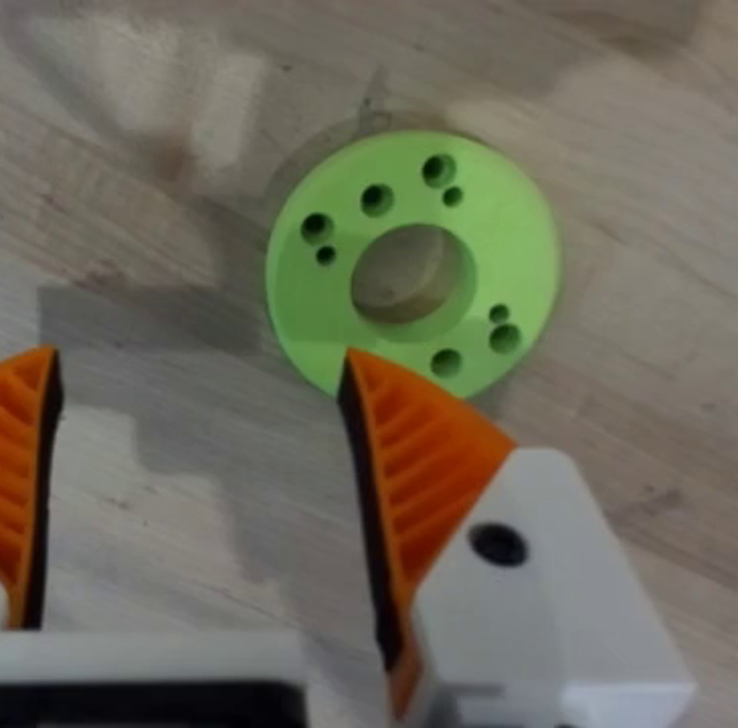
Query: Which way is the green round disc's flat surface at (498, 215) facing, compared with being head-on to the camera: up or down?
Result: down
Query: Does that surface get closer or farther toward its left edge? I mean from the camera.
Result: closer
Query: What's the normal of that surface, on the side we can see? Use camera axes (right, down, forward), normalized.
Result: [0.17, 0.38, -0.91]
